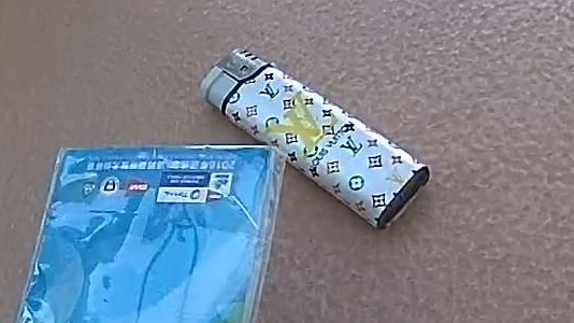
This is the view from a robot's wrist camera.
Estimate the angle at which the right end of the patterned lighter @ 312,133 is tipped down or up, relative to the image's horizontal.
Down by 36°.
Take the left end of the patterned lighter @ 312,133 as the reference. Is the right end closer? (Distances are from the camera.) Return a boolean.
True
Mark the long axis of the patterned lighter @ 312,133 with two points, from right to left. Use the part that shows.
408,206 and 214,63
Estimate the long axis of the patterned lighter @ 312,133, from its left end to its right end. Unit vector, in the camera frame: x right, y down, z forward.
[0.66, 0.52, -0.54]
